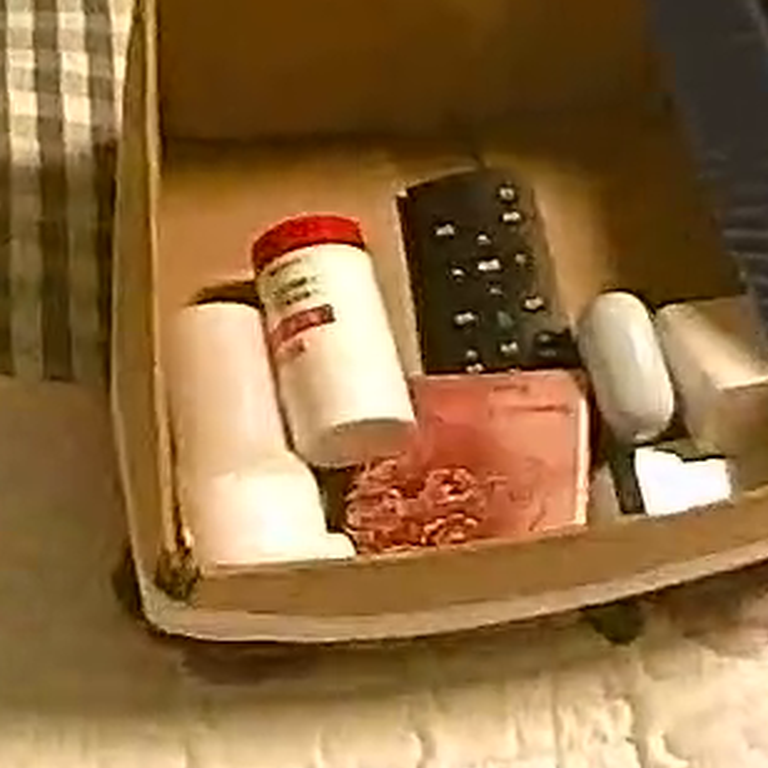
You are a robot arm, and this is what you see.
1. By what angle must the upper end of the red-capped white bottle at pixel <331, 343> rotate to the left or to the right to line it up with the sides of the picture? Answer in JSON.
{"turn": "right", "degrees": 15}
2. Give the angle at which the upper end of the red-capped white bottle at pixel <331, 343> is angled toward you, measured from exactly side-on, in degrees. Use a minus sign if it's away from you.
-27
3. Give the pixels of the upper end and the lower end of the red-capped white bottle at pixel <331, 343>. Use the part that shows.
<298, 217> and <364, 468>
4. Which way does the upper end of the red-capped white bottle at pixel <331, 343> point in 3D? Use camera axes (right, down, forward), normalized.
(-0.24, -0.88, 0.41)
